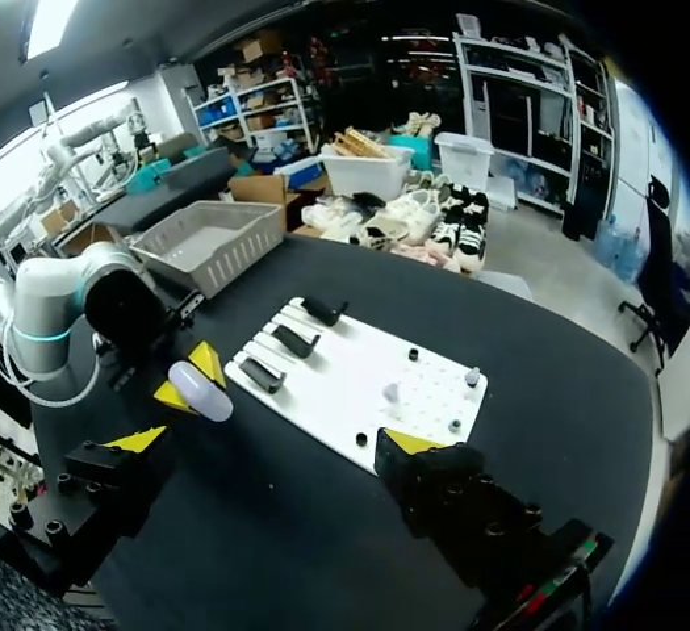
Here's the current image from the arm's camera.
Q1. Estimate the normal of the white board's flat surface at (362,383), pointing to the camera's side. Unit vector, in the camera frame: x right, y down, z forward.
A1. (-0.08, -0.70, -0.71)

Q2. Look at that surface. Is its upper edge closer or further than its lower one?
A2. Further

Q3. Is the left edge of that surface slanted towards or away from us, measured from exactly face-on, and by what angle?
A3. 1 degree away from us

